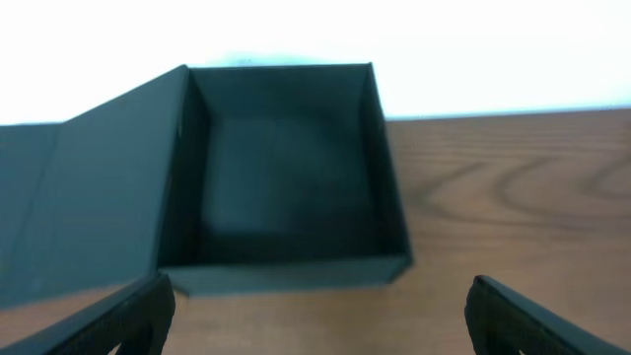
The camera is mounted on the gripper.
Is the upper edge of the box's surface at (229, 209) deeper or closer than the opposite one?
Deeper
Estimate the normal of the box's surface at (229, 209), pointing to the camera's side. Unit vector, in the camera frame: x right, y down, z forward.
[0.05, -0.49, -0.87]
